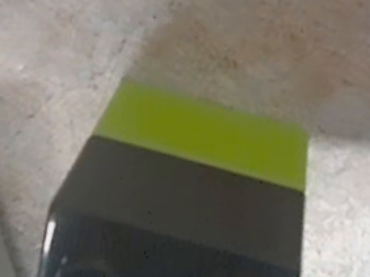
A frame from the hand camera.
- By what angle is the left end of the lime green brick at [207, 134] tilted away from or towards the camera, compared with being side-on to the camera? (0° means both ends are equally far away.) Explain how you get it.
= Ends: left [102, 103]; right [310, 164]
Axis, right to left (right, down, forward): x=-0.96, y=-0.27, z=0.05
Result: away by 1°
